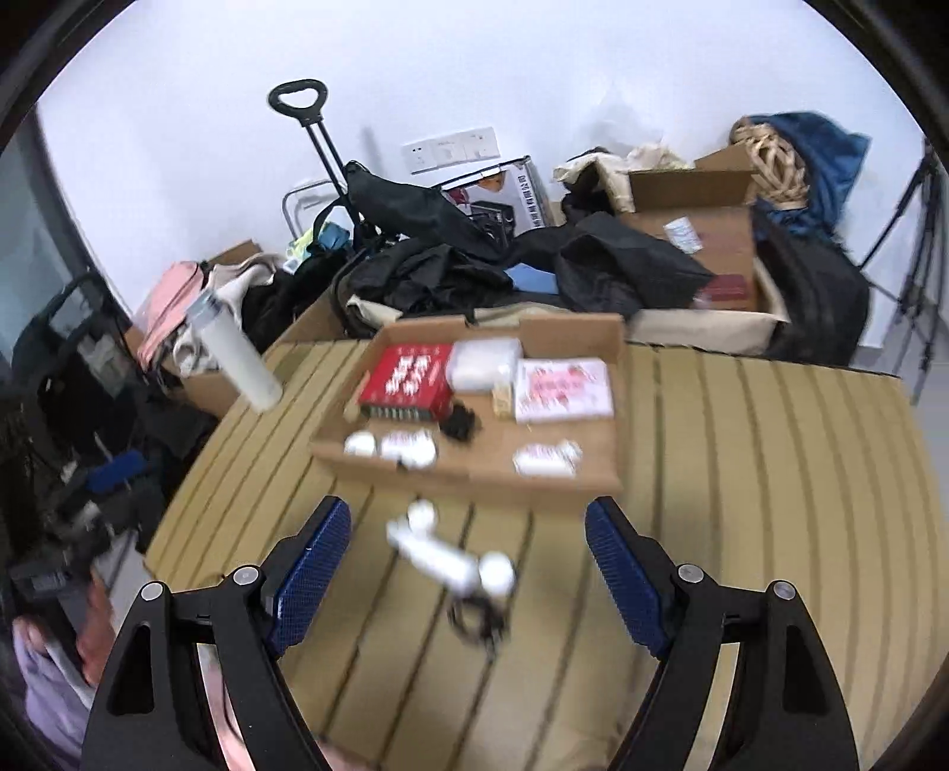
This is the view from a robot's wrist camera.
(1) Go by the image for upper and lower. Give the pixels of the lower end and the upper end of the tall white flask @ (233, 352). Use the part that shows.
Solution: (275, 405) and (194, 298)
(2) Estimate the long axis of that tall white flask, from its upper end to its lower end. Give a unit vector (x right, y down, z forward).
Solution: (0.22, 0.68, 0.70)
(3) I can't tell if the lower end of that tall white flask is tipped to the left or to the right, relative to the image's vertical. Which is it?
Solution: Right
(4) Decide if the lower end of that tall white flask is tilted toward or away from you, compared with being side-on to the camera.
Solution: Away
